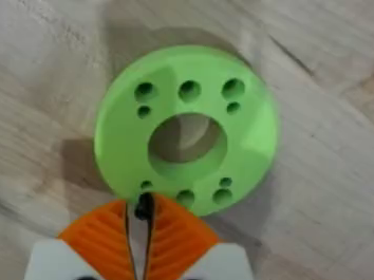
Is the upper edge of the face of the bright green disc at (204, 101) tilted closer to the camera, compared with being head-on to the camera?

Yes.

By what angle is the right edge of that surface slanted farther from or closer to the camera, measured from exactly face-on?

11° farther from the camera.

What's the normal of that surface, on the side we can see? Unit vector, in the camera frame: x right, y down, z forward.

(0.14, 0.44, -0.89)

